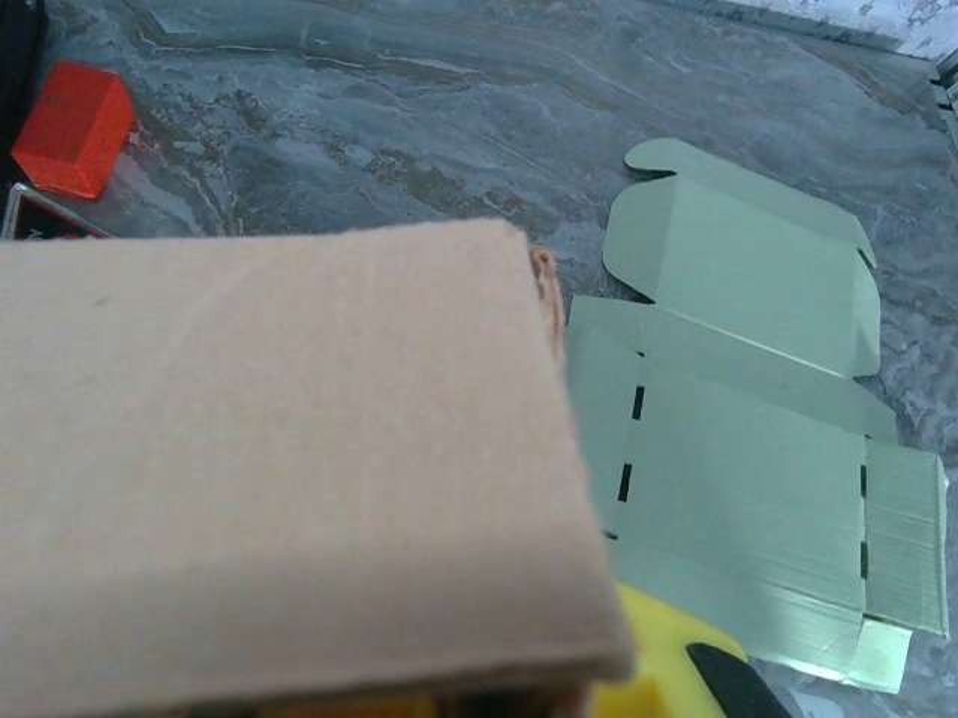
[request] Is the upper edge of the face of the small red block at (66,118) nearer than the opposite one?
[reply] No.
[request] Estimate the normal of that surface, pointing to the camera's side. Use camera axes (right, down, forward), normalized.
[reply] x=0.28, y=-0.32, z=-0.91
